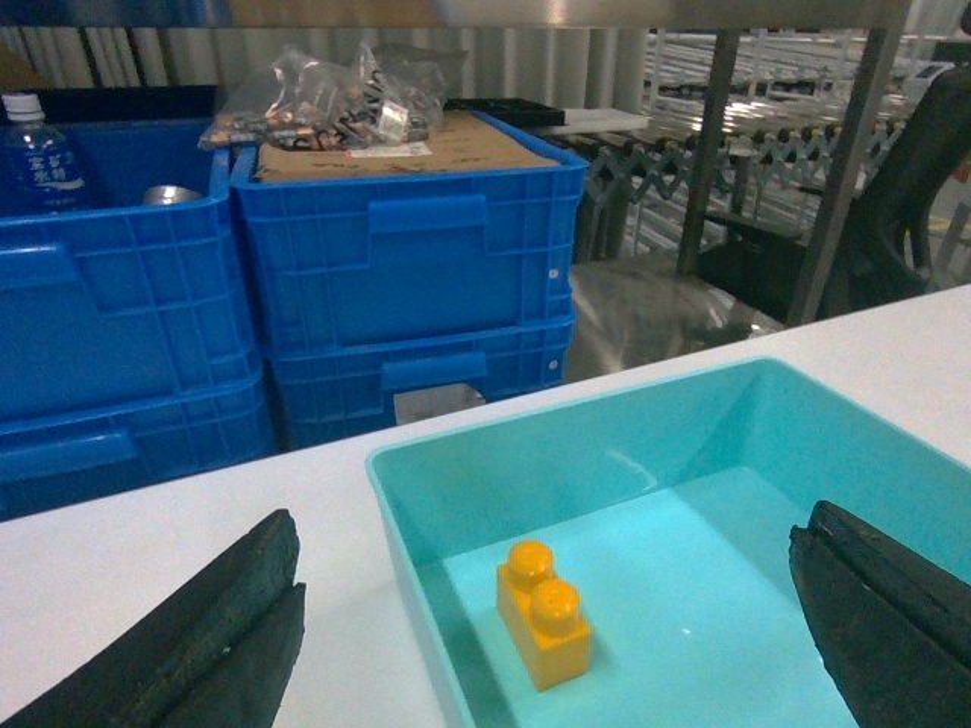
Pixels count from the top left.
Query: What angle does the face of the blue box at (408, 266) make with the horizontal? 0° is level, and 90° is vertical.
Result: 89 degrees
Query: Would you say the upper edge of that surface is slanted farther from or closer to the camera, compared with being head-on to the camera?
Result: closer to the camera
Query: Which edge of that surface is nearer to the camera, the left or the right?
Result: the left edge
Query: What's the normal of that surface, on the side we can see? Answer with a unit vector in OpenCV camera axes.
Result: (0.29, 0.48, -0.82)
